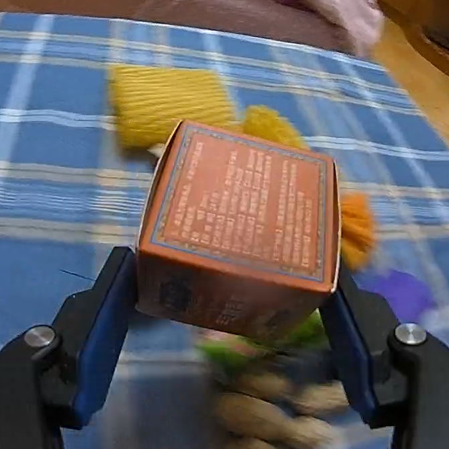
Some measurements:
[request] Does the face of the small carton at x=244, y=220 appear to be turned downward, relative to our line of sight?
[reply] No.
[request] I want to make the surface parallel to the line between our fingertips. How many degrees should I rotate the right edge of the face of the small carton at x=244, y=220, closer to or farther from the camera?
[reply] Turn it closer to the camera by 9 degrees.
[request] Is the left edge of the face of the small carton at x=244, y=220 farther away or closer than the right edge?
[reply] Closer.
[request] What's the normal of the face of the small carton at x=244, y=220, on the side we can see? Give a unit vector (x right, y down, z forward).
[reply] x=0.16, y=-0.43, z=-0.89
